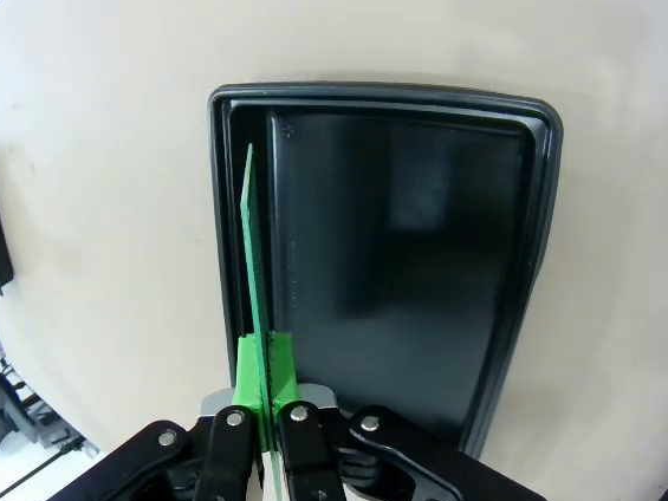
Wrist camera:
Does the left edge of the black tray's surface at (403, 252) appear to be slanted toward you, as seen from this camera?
nope
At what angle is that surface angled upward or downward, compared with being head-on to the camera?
20° downward
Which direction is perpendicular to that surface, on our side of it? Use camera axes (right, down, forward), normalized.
[-0.46, 0.32, -0.82]
